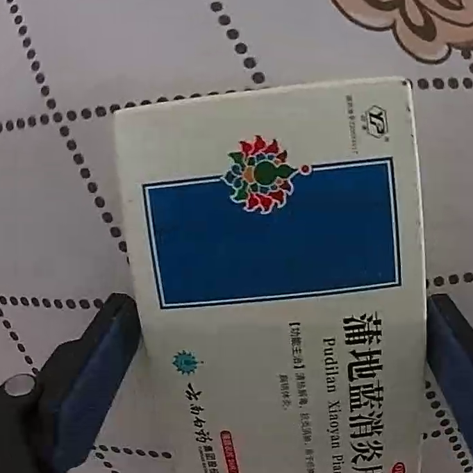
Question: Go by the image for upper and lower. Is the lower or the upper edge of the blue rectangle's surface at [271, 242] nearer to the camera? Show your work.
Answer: Normal (right, down, forward): (-0.06, 0.24, -0.97)
Result: Upper

